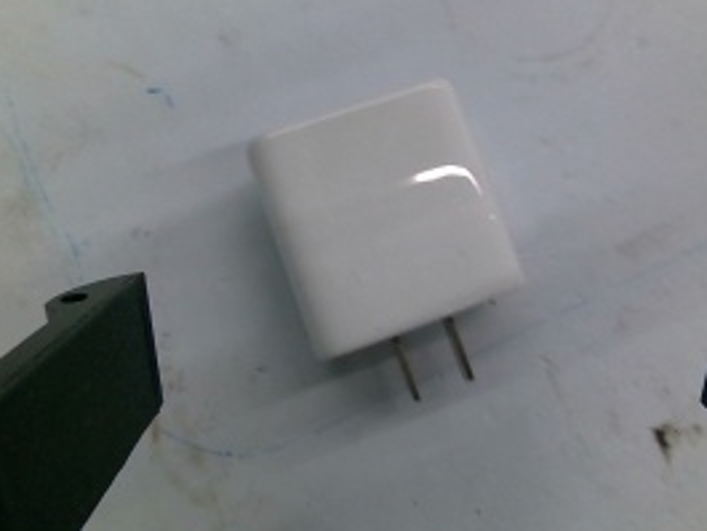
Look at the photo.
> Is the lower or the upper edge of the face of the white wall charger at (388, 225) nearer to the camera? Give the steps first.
Normal (right, down, forward): [0.02, -0.13, -0.99]
Result: Lower
